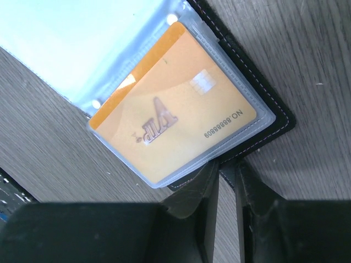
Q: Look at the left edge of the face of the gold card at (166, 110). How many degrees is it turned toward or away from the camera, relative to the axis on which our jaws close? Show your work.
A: Normal (right, down, forward): [-0.34, 0.52, -0.78]
Line between the fingertips: [0.98, 0.00, -0.22]
Result: 9° away
